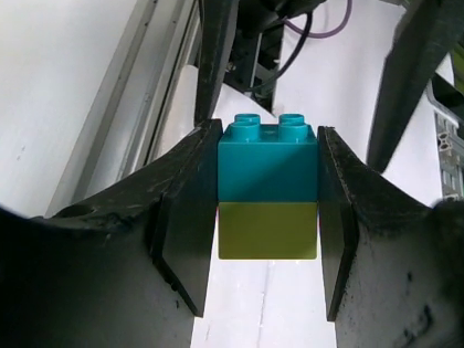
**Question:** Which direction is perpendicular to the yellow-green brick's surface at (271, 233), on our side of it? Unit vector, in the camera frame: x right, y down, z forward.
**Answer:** (-0.12, 0.37, -0.92)

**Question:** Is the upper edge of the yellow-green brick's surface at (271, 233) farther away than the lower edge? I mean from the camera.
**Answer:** No.

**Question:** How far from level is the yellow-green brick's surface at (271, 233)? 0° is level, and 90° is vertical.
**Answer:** 56 deg.

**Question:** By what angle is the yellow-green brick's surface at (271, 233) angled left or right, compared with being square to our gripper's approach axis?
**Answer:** 0 deg.

